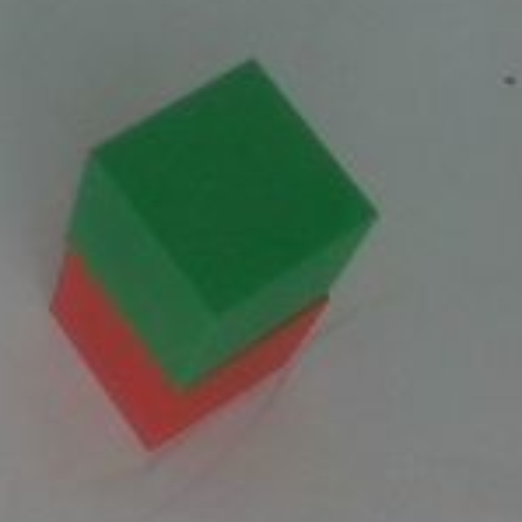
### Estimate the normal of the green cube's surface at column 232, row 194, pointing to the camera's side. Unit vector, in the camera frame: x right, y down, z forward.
(0.14, -0.31, -0.94)

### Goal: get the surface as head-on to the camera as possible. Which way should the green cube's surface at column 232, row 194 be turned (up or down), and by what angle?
turn it down by 21°

